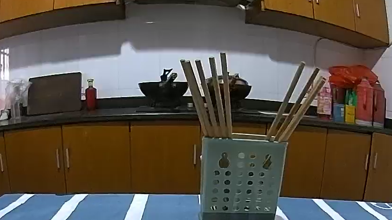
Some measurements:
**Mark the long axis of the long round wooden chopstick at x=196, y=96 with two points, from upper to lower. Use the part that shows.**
x=185, y=59 and x=206, y=134

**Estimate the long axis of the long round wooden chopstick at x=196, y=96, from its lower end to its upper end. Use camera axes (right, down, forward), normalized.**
[-0.24, -0.88, -0.41]

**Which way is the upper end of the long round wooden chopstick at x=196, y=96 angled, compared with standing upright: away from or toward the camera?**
toward the camera

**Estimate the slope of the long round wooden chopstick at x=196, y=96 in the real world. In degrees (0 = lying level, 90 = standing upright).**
62 deg

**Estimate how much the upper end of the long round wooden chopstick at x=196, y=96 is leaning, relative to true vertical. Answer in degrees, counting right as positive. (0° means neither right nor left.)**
-16

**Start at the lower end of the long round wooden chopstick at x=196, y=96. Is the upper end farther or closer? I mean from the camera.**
closer

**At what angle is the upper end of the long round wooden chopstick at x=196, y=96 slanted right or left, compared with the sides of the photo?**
16 deg left

